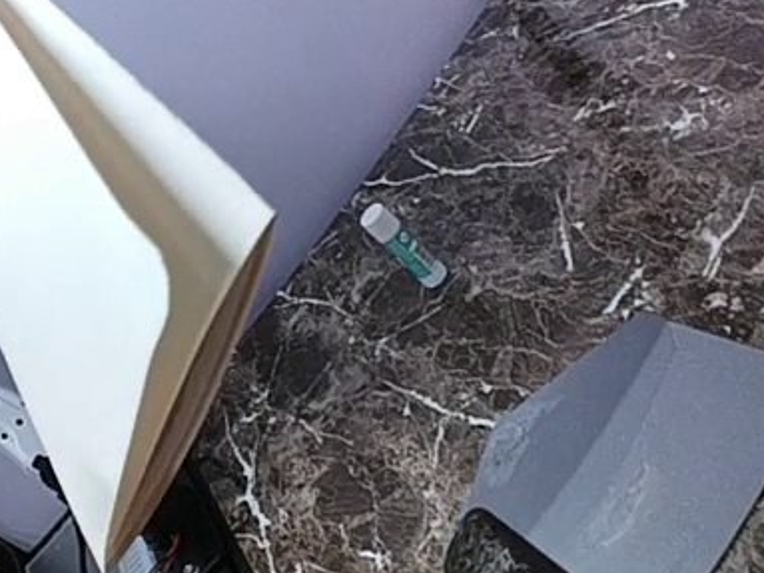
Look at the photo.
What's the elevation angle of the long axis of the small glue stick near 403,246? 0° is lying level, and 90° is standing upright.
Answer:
89°
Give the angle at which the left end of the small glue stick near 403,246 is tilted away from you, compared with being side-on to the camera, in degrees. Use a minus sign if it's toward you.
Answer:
-30
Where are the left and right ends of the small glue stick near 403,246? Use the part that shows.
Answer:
366,210 and 440,283
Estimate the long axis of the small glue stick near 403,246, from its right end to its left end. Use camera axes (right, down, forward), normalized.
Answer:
x=-0.63, y=-0.58, z=-0.51
